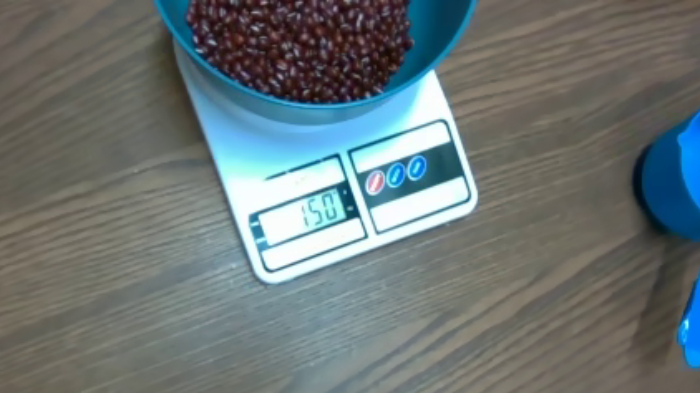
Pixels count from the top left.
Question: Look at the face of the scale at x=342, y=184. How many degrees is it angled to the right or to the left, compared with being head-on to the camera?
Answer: 11° right

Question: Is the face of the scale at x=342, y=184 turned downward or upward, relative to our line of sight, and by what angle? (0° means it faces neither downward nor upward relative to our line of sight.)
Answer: 11° up

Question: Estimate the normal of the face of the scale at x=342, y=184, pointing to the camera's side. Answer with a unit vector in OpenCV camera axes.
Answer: [0.19, -0.17, -0.97]

